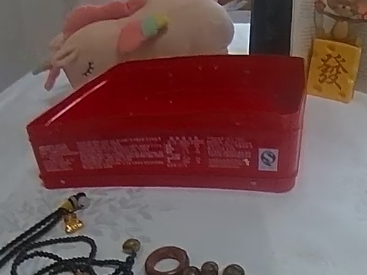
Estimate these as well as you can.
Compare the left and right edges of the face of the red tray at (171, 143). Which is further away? Left.
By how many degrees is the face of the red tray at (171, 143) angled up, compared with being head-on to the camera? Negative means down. -25
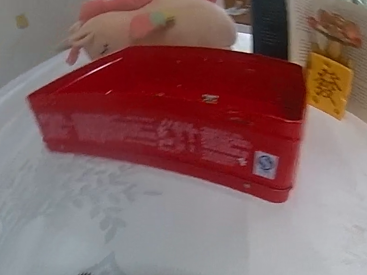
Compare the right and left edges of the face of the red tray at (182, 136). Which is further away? Left.
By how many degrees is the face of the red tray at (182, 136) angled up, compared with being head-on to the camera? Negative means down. -27
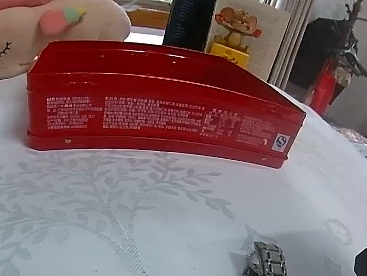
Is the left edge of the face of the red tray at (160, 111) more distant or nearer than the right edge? Nearer.
